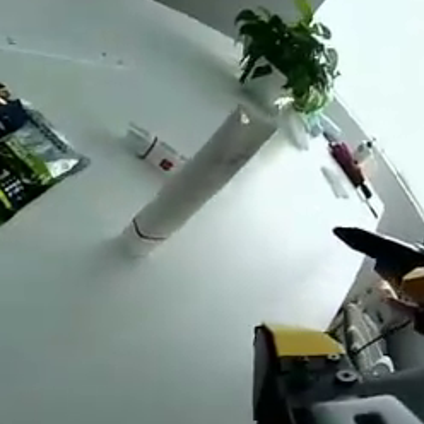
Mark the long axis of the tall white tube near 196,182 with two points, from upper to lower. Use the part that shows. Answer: 261,113 and 128,249
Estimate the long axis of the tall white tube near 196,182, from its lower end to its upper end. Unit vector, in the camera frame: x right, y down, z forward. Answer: (0.66, -0.58, -0.48)
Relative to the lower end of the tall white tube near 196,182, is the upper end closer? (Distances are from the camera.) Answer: Yes.
